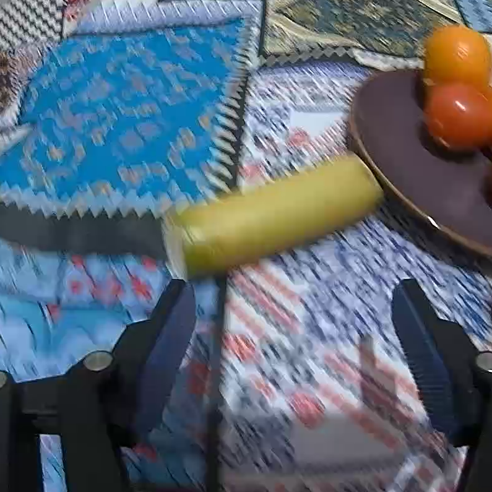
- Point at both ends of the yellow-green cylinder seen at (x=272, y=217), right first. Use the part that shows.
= (x=376, y=177) and (x=168, y=256)
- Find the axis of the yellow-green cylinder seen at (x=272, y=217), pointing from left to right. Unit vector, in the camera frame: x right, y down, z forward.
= x=0.92, y=-0.36, z=0.16
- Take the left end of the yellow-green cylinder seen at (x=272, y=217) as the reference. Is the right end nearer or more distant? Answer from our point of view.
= More distant
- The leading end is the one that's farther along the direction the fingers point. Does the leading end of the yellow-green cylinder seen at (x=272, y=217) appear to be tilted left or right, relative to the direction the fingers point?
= Right
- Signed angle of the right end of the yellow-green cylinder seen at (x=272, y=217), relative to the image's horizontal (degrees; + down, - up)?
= -21
